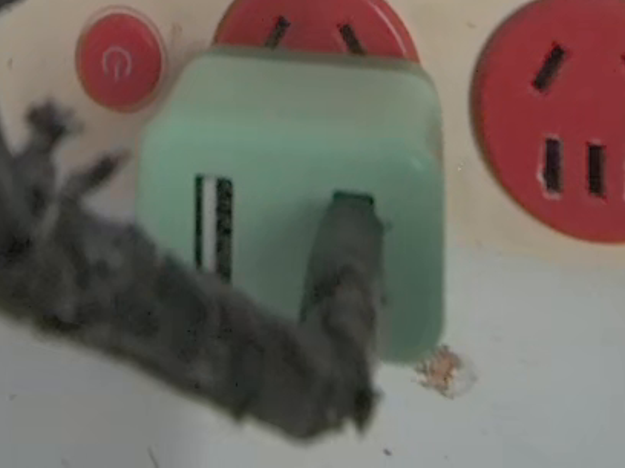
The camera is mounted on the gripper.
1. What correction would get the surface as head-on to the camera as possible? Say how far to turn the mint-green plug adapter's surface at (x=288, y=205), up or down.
turn it up by 23 degrees
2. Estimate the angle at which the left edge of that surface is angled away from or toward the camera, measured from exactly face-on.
away from the camera by 8 degrees
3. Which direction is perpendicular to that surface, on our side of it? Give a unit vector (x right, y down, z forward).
x=-0.12, y=0.40, z=-0.91
